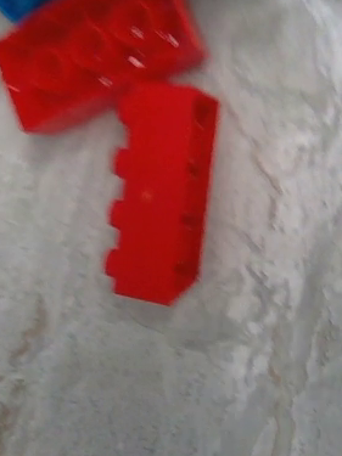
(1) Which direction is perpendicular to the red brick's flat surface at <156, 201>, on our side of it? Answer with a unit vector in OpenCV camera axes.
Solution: [-0.33, 0.13, -0.94]
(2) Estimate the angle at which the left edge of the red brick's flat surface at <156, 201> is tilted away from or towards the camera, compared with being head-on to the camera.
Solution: 21° away.
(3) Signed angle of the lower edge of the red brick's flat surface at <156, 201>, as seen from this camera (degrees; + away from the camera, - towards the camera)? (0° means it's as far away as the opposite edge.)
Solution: 4
